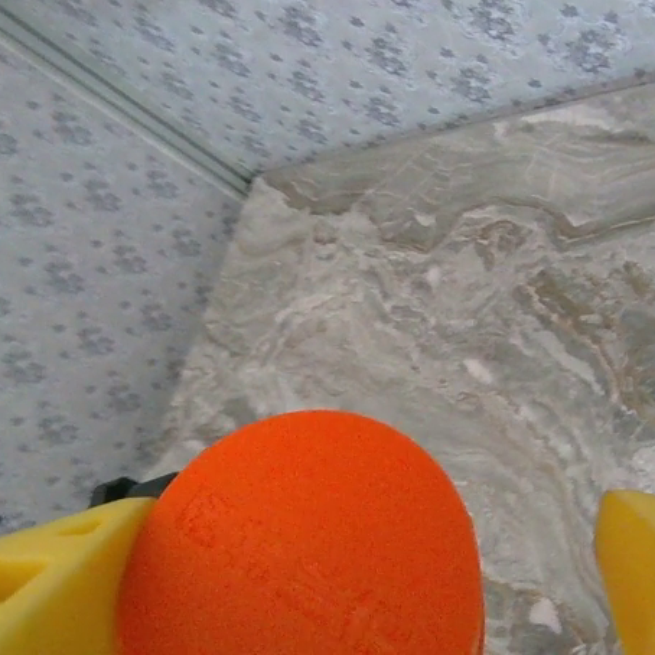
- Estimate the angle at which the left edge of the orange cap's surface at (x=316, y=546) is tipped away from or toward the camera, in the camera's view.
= Away from the camera by 4 degrees
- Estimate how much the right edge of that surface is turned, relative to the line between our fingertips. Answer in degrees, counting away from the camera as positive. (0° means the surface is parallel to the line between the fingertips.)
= 2
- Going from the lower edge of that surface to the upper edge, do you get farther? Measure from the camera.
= Yes
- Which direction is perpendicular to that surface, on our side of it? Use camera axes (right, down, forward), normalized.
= (-0.06, -0.56, -0.83)
